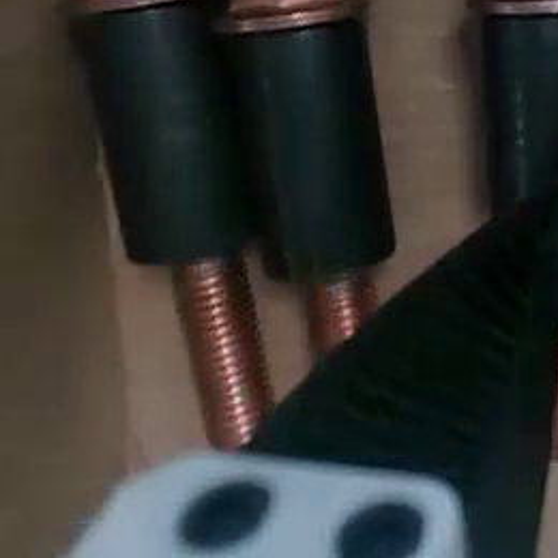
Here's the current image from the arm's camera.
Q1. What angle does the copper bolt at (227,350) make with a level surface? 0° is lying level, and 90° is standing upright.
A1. 4 degrees.

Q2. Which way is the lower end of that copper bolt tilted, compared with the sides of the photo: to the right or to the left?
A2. Right.

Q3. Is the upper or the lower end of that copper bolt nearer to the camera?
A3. Upper.

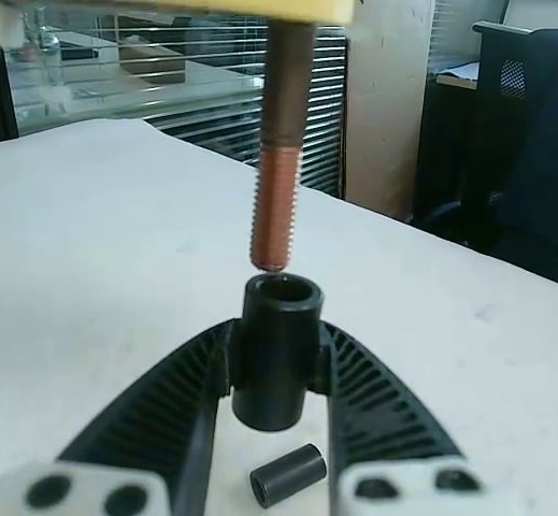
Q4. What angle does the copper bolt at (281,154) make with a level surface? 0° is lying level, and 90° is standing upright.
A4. 85 degrees.

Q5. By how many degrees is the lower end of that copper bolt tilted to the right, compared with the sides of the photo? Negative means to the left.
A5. -6

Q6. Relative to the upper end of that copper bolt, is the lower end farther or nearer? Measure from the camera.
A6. Farther.

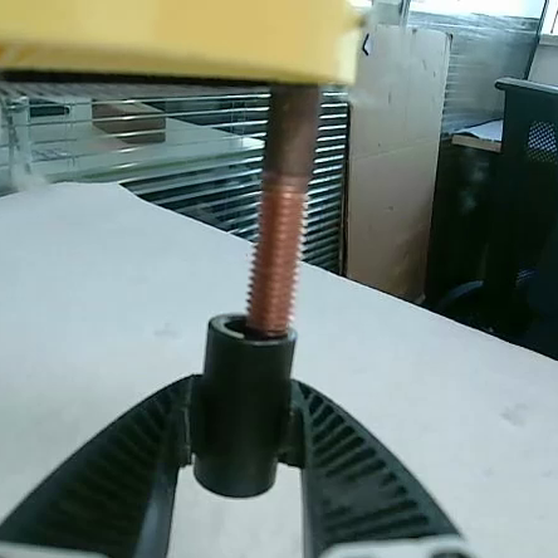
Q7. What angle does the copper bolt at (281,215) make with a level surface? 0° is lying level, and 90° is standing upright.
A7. 71 degrees.

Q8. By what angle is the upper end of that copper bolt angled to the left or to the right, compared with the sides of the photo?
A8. 7 degrees right.

